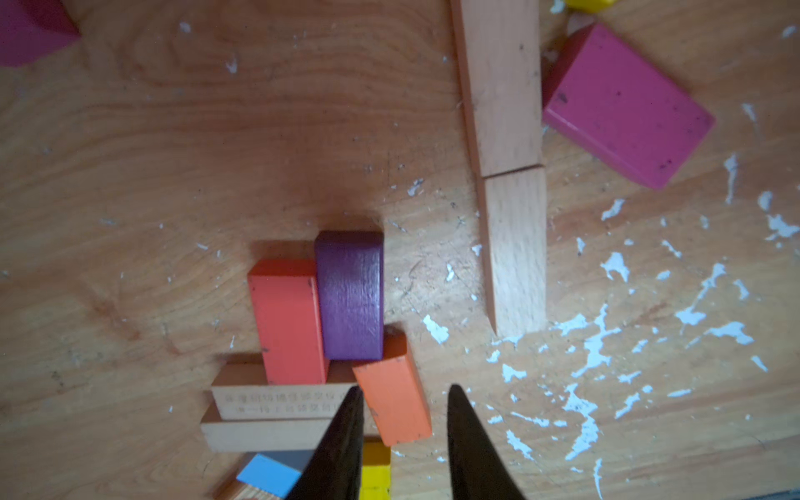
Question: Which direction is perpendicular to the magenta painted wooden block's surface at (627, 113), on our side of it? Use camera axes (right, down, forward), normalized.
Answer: x=0.00, y=0.42, z=-0.91

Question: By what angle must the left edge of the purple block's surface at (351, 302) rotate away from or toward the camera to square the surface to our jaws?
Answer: 0°

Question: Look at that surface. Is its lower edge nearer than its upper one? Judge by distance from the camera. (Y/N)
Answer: N

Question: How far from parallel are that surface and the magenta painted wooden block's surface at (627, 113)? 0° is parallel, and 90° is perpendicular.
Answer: 0°

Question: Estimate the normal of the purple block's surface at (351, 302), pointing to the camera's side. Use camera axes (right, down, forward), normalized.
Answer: x=-0.01, y=0.42, z=-0.91

